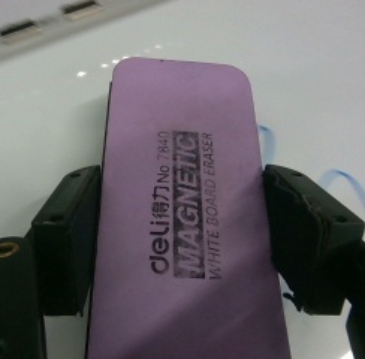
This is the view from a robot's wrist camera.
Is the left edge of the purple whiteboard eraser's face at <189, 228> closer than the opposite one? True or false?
true
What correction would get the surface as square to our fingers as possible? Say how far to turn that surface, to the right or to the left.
turn it 7° to the left
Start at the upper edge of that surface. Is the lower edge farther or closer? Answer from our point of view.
closer
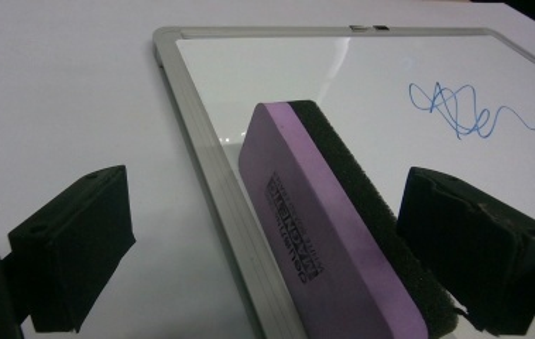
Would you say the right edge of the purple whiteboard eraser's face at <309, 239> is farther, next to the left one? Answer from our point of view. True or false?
false
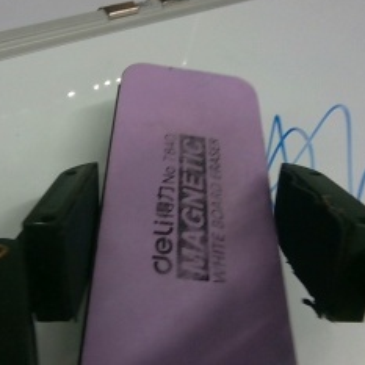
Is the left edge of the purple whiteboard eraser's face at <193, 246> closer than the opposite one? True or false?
true
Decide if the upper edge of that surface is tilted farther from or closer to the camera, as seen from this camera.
farther from the camera
